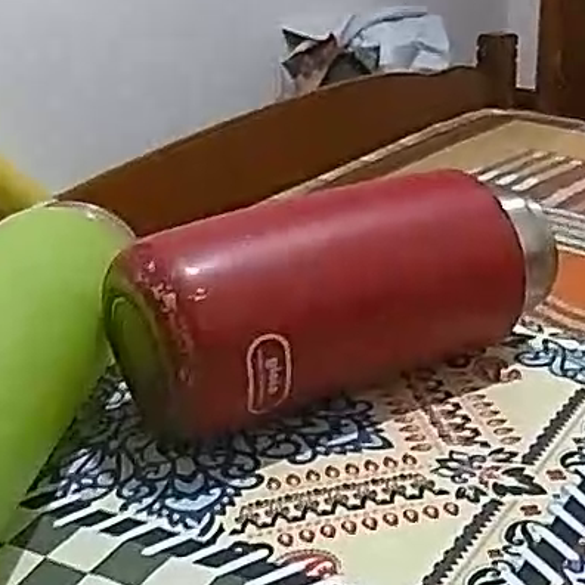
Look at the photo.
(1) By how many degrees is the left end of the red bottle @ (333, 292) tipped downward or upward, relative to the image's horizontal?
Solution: 17° down
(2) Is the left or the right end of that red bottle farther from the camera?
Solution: right
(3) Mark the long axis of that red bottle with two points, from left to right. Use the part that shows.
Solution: (121, 370) and (552, 235)
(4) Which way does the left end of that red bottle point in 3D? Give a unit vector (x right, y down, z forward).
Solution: x=-0.86, y=0.29, z=-0.42
